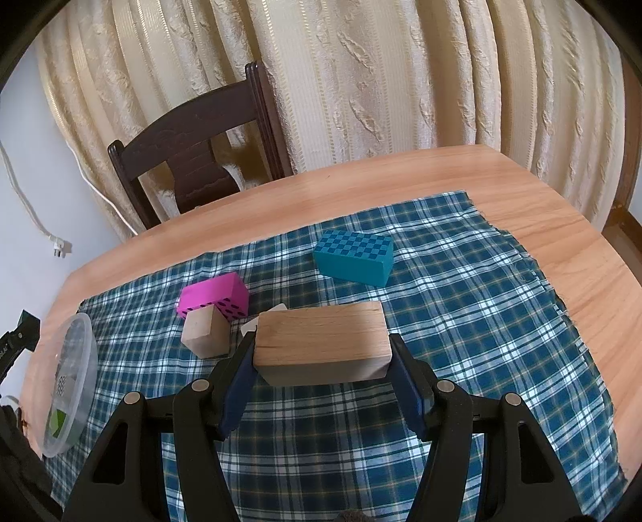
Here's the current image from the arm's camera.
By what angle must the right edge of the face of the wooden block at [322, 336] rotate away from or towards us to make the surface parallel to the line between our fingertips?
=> turn it 5 deg away from us
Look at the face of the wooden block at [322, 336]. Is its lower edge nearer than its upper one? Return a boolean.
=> true
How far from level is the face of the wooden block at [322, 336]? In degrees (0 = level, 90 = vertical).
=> 8 deg
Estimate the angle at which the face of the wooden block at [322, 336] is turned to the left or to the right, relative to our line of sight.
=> 6 deg left
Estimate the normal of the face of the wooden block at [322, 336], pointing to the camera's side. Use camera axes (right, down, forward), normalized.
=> (-0.09, -0.71, -0.70)
